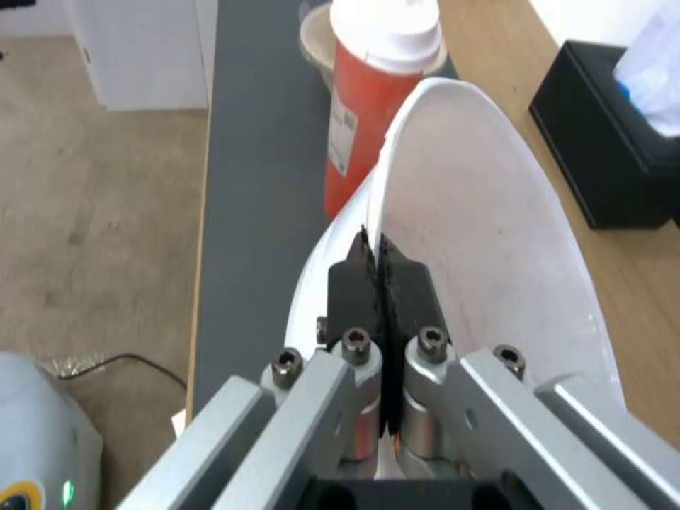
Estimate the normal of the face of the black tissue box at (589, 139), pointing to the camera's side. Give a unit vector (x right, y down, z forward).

x=-0.97, y=0.03, z=-0.25

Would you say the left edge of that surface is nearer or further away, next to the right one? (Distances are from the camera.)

Further away.

